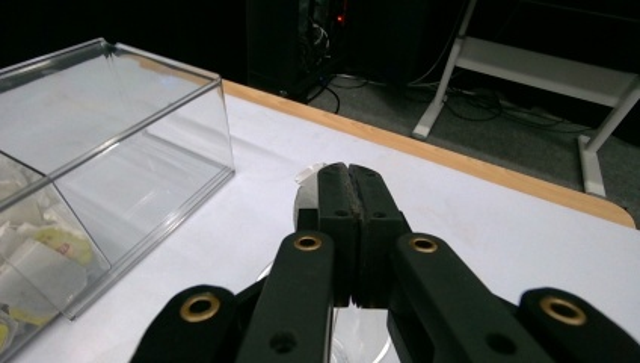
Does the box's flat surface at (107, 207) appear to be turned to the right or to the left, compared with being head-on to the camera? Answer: Right.
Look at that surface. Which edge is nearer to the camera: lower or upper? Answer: Upper.
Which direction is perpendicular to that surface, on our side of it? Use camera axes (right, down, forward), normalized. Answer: x=0.88, y=0.37, z=-0.28
